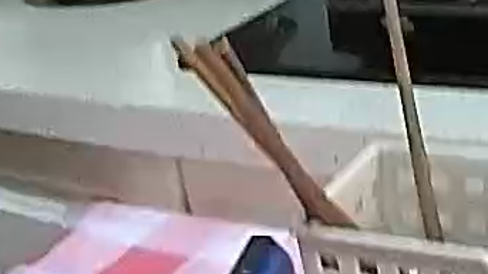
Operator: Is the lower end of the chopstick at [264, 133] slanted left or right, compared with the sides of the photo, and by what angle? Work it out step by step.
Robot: Ends: lower [344, 236]; upper [187, 29]
Result: 37° right
